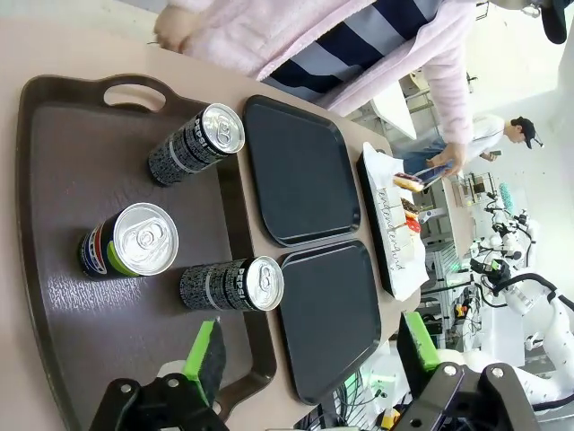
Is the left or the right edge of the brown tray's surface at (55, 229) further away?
Right.
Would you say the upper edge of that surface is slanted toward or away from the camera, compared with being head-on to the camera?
Away.
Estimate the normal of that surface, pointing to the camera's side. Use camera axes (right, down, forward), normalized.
[0.77, -0.19, -0.61]
